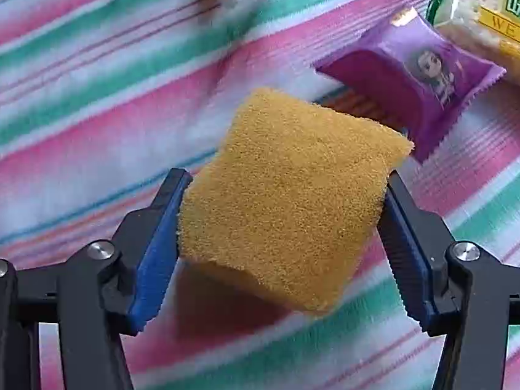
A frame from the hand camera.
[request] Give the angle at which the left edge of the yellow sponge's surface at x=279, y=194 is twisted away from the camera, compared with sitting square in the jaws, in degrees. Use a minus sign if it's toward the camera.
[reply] 0
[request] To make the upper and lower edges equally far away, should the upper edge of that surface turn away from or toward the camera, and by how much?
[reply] Turn it toward the camera by 14°.
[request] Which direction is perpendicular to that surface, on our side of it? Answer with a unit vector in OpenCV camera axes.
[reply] (-0.04, -0.24, -0.97)
